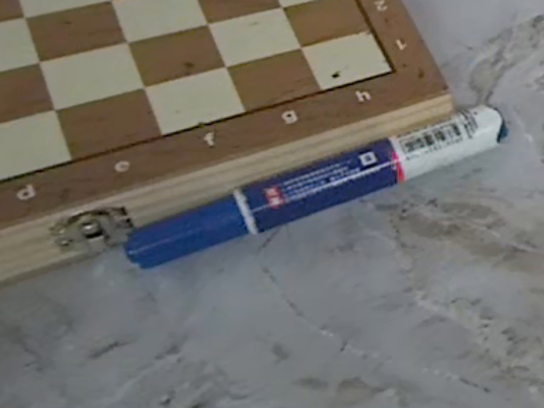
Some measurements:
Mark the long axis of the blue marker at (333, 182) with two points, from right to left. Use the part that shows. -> (504, 123) and (125, 254)
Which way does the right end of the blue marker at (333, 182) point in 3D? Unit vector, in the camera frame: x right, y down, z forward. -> (0.94, -0.34, -0.01)
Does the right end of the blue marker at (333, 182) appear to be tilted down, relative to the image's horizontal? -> no
